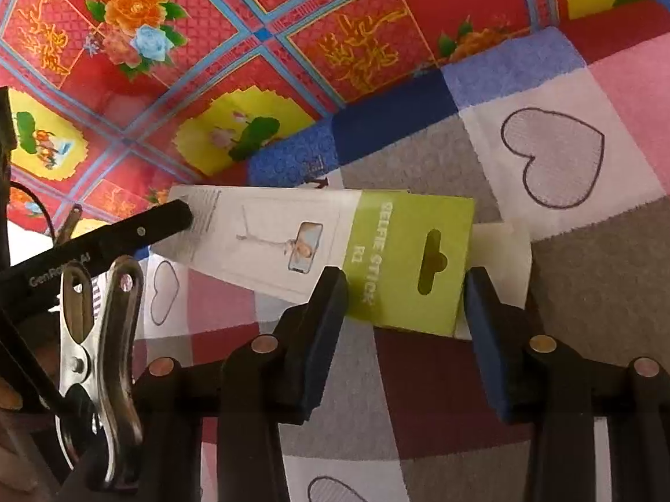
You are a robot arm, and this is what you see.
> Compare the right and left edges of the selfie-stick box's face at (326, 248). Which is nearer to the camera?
Right.
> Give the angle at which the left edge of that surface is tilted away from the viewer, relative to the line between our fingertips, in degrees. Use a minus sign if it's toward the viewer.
22
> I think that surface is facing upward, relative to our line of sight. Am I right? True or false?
True.
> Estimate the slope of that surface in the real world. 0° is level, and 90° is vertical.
2 degrees.
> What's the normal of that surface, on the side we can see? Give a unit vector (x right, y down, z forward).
(-0.54, -0.22, -0.81)
